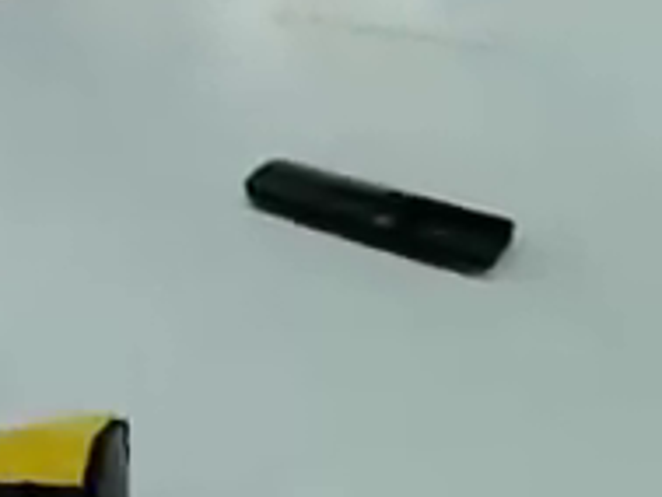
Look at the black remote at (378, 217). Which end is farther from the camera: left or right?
Left.
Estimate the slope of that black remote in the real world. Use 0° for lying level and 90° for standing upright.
0°.
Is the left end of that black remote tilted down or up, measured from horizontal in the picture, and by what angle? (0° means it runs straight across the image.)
17° up.
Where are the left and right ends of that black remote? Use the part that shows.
(248, 176) and (508, 254)
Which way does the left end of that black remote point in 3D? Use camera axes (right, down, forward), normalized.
x=-0.81, y=-0.27, z=0.51
